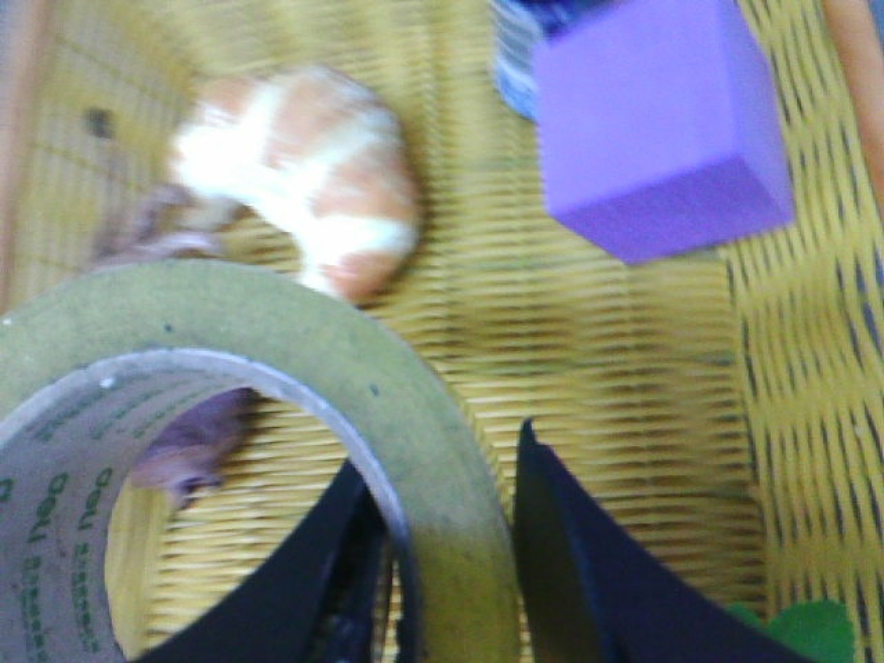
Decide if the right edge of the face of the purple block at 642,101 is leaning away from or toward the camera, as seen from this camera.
Toward.
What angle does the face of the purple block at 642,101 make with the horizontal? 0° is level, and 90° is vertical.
32 degrees.
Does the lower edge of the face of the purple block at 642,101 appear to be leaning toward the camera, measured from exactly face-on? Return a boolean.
True
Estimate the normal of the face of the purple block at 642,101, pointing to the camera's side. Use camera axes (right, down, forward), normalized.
(-0.61, -0.15, -0.78)
